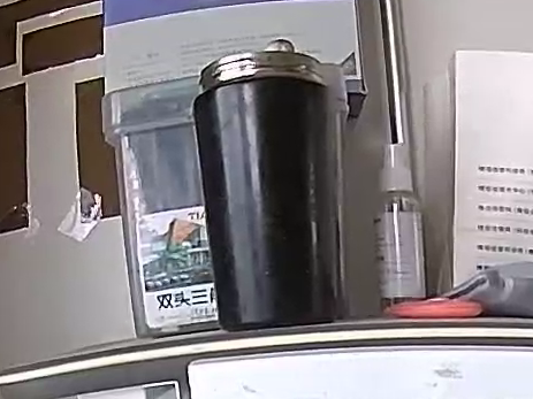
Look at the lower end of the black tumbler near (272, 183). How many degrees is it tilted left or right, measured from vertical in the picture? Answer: 6 degrees right
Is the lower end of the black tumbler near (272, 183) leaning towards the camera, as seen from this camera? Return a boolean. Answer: True
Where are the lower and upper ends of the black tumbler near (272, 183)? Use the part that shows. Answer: (286, 326) and (259, 44)
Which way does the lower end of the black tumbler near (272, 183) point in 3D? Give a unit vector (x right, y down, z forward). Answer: (0.10, 0.99, -0.11)
